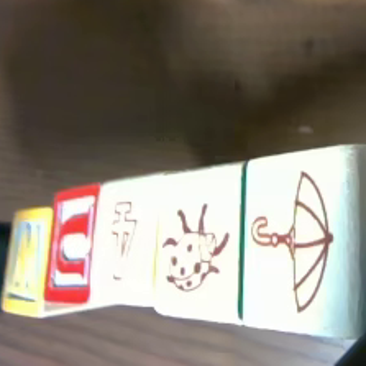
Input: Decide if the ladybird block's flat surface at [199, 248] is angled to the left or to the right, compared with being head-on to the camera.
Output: Left
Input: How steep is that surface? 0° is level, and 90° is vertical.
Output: 21°
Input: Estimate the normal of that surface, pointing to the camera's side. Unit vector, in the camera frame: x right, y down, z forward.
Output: (-0.87, -0.06, -0.50)
